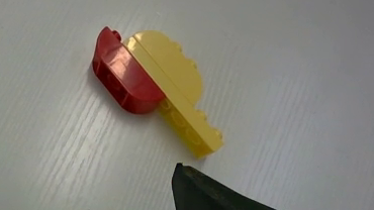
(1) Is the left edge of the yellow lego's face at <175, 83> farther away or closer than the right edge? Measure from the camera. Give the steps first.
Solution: Normal (right, down, forward): (0.36, -0.28, -0.89)
Result: closer
